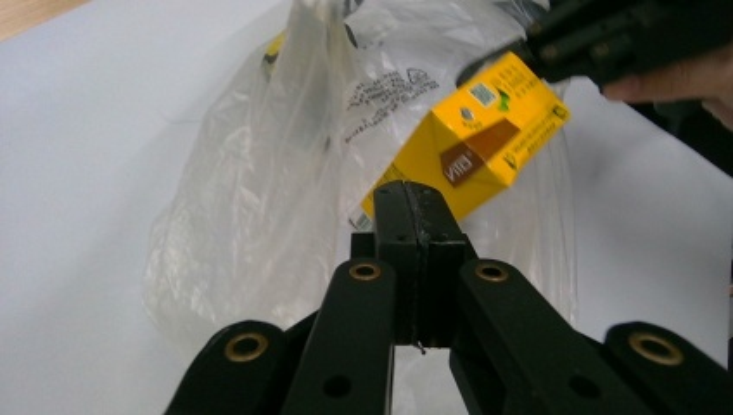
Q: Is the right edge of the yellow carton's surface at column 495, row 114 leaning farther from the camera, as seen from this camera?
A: Yes
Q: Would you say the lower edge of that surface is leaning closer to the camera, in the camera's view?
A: Yes
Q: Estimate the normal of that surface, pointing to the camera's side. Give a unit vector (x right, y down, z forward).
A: (0.26, -0.41, -0.87)
